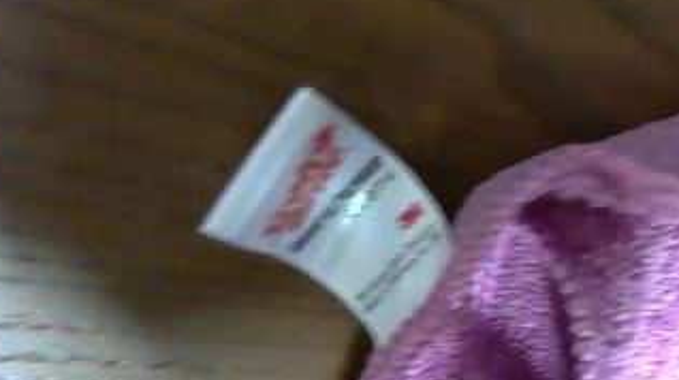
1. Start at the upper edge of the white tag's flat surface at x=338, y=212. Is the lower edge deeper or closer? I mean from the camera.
deeper
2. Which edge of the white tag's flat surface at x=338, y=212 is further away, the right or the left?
right
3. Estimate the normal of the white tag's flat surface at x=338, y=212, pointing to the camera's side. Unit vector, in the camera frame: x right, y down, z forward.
(0.25, 0.35, -0.91)
